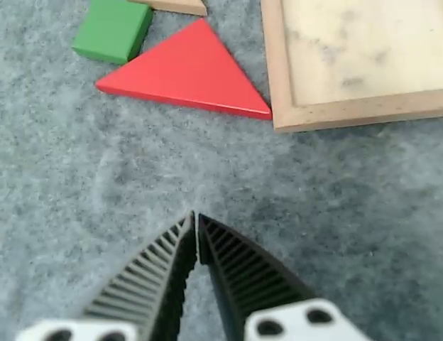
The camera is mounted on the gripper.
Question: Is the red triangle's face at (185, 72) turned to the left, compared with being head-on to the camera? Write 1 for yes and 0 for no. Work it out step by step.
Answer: Normal (right, down, forward): x=-0.16, y=-0.25, z=-0.96
Result: 1

